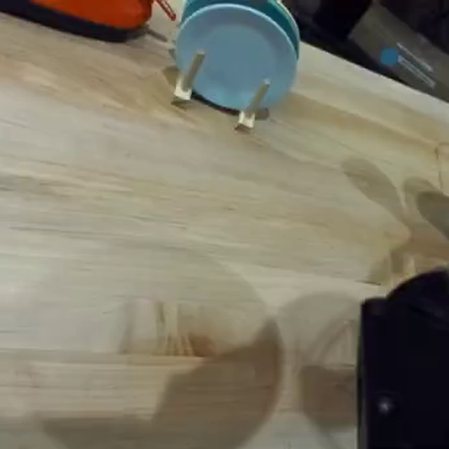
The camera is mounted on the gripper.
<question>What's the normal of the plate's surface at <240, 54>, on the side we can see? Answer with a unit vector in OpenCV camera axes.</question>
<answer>(-0.09, 0.81, -0.58)</answer>
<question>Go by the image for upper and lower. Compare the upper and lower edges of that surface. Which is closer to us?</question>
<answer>upper</answer>
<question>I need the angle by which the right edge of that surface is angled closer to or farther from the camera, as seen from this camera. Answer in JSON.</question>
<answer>{"direction": "closer", "degrees": 7}</answer>
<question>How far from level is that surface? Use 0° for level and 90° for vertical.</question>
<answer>80°</answer>
